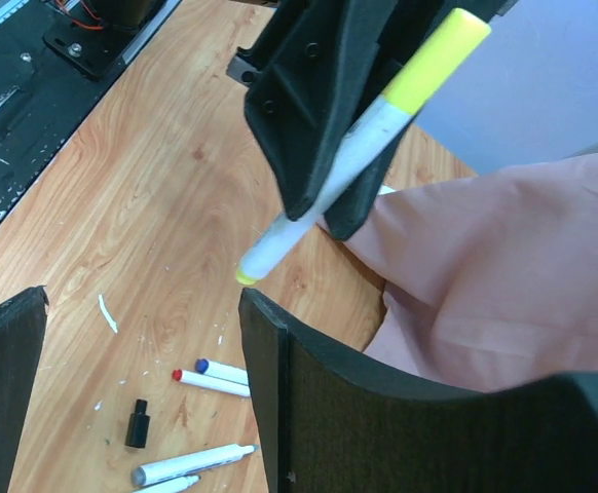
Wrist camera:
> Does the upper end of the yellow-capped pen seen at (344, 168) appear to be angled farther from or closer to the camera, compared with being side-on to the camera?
Closer to the camera
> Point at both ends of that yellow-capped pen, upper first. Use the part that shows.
(474, 15) and (243, 286)
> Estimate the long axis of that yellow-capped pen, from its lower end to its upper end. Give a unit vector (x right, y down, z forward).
x=0.59, y=-0.68, z=-0.43
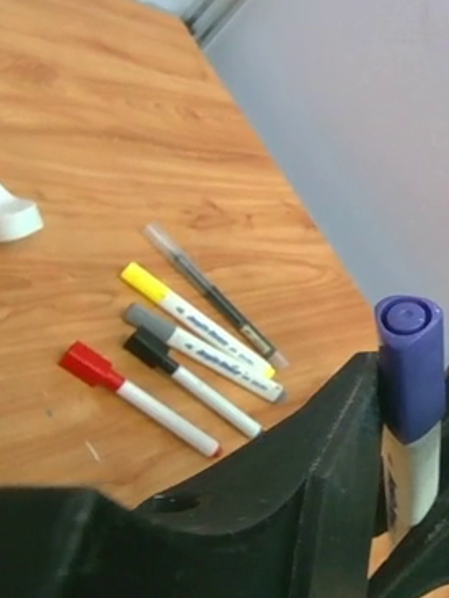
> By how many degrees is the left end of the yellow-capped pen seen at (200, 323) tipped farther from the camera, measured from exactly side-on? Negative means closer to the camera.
-9
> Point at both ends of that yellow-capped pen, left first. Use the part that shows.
(123, 268) and (273, 375)
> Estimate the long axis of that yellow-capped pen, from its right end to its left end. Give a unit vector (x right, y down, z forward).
x=-0.78, y=-0.60, z=-0.15
